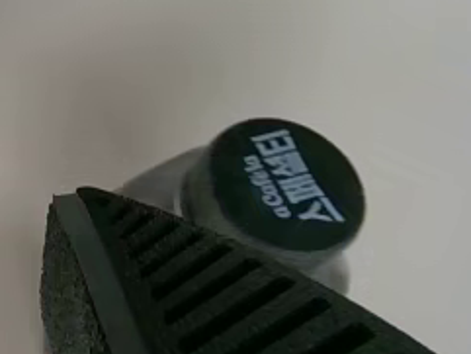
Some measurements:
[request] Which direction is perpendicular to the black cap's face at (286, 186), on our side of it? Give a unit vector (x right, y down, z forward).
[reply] [0.33, -0.43, -0.84]
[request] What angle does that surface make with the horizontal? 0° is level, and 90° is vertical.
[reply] 3 degrees
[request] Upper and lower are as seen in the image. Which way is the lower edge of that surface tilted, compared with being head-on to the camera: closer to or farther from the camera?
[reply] closer
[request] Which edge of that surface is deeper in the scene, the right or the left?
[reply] right
